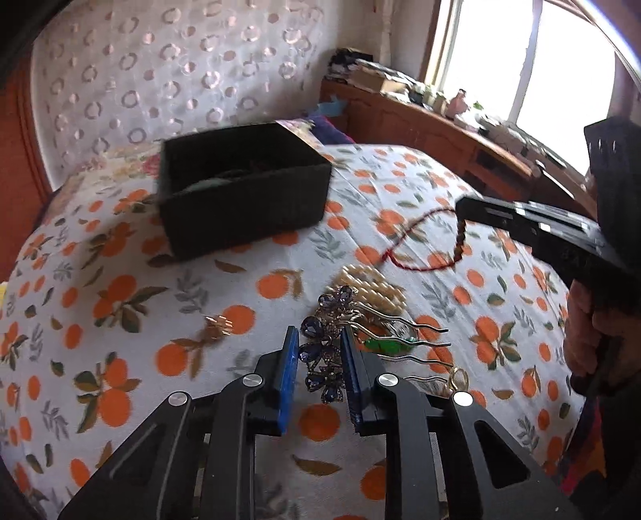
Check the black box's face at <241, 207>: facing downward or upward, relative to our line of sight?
Downward

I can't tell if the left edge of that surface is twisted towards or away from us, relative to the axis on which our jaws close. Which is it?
Towards us

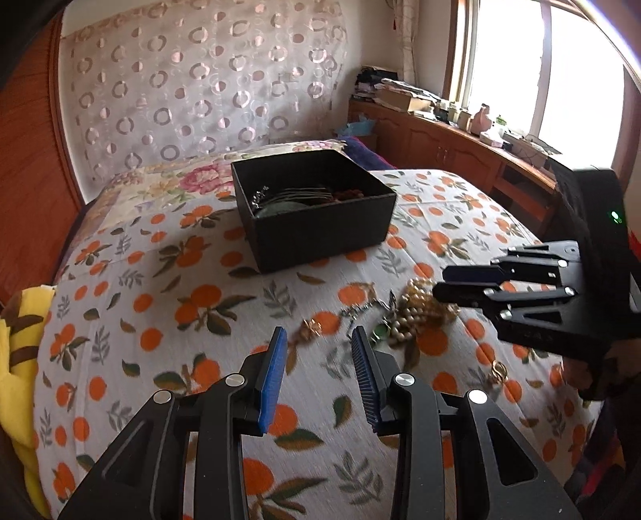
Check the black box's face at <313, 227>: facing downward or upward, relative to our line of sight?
Downward

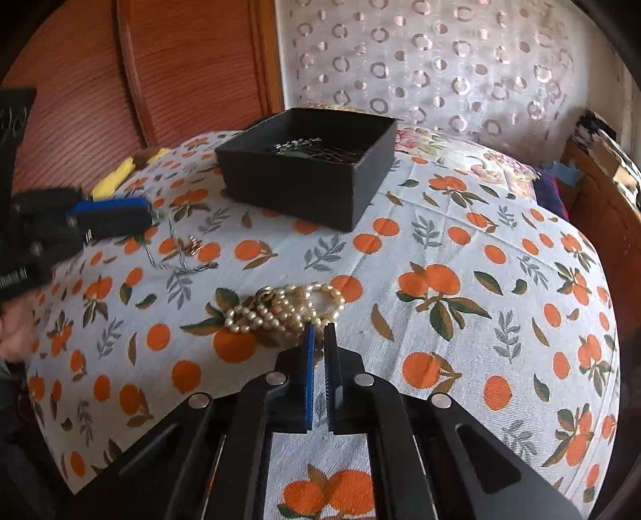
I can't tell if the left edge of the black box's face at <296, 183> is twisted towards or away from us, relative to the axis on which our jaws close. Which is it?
Away from us

